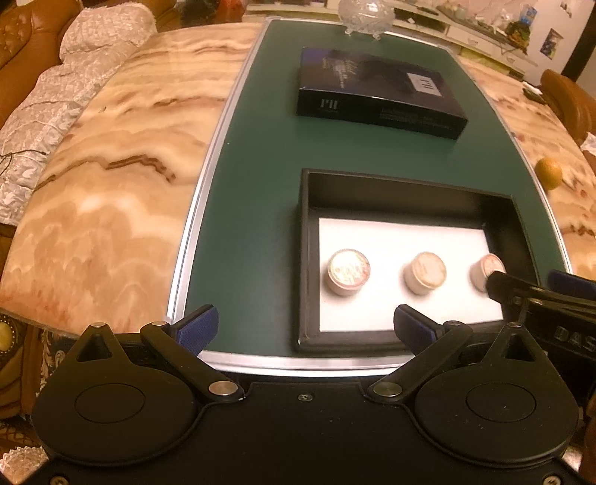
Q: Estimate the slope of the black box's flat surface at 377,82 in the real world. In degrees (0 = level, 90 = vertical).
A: 1°
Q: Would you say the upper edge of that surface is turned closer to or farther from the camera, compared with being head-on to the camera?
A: farther
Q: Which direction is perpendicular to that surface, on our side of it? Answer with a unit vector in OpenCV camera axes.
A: [0.06, -0.45, -0.89]
